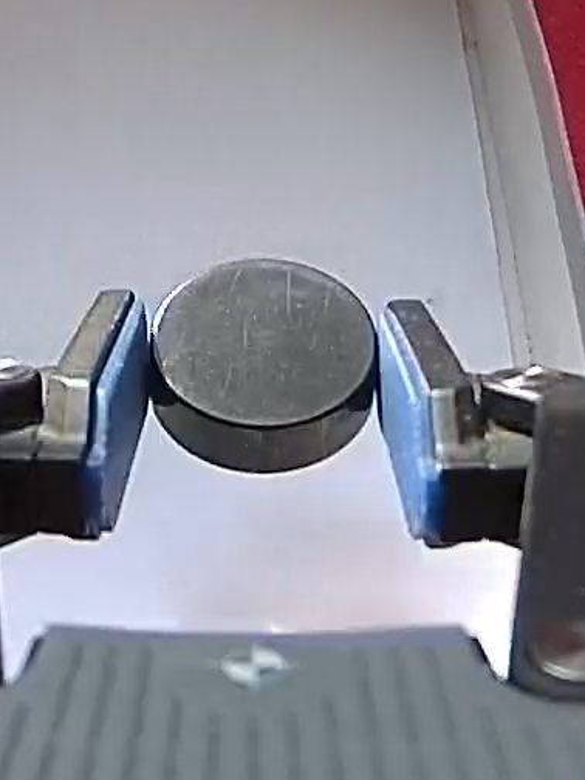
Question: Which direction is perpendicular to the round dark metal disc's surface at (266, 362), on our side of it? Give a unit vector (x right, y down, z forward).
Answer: [-0.06, -0.56, -0.83]

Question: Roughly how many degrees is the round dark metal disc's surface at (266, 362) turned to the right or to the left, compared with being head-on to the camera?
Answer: left by 5°

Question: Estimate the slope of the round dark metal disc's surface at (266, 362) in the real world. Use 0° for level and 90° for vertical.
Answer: 4°

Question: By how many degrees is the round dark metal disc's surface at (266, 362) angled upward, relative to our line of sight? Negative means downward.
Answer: 36

